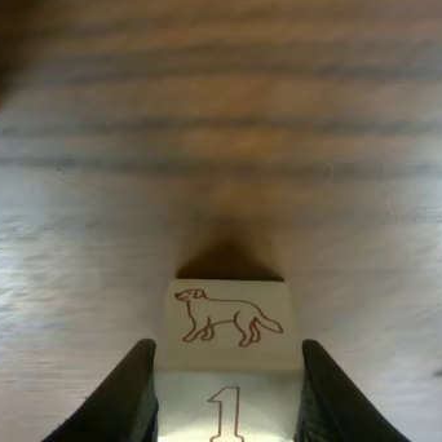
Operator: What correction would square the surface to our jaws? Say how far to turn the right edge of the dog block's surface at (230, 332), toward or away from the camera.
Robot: Turn it 1° toward the camera
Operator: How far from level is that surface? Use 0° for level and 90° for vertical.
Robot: 83°
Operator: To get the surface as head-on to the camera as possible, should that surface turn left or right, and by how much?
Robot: Turn it 3° left
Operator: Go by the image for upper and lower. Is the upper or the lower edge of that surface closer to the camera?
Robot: Lower
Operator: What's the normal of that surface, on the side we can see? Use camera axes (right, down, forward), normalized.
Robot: [0.02, -0.90, -0.43]
